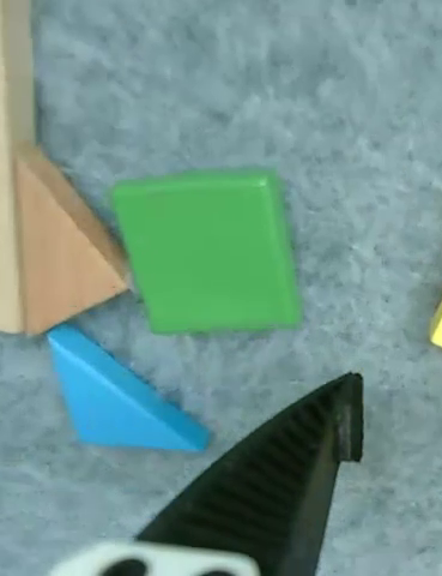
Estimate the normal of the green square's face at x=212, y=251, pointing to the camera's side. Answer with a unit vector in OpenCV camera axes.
[-0.33, 0.42, -0.85]
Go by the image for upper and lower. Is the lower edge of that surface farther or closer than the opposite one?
Farther.
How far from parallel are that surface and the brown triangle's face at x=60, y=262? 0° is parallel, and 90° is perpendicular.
4 degrees.
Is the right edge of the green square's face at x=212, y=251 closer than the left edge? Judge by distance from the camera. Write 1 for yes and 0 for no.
1
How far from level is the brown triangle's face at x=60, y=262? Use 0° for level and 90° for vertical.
3 degrees.
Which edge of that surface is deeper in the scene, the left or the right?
Left.
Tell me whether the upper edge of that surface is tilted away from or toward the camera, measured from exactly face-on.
Toward.
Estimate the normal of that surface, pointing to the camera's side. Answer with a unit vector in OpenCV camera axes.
[-0.36, 0.47, -0.81]
